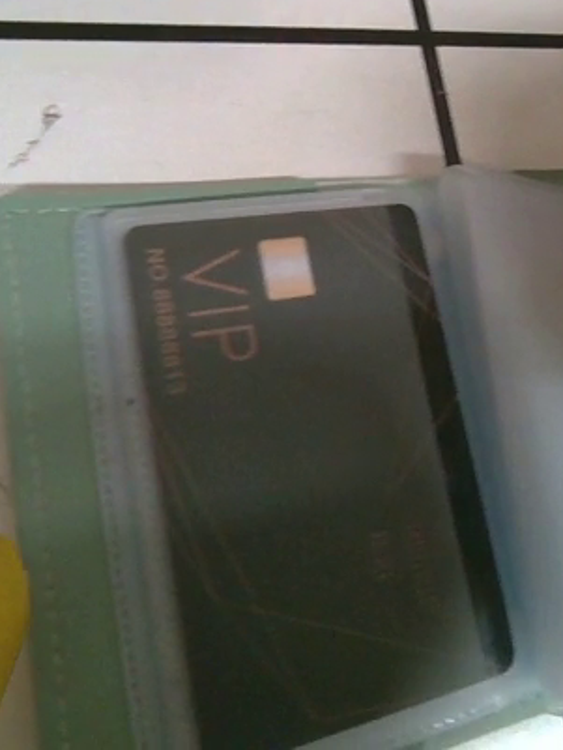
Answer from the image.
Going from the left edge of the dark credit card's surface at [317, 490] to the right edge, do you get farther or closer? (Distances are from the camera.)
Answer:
farther
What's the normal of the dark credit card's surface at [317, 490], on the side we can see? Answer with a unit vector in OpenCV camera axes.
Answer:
(0.20, -0.15, -0.97)
